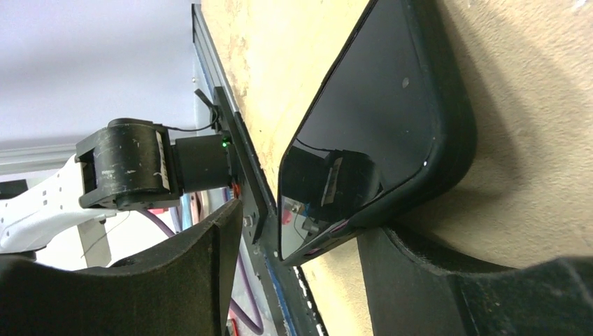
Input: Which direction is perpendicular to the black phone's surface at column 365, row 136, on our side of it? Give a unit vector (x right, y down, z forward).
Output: [-0.93, -0.03, -0.36]
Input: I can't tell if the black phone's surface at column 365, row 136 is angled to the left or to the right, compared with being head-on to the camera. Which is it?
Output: To the left.
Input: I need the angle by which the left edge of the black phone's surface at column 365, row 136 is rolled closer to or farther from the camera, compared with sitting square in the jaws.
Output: Farther from the camera by 68 degrees.
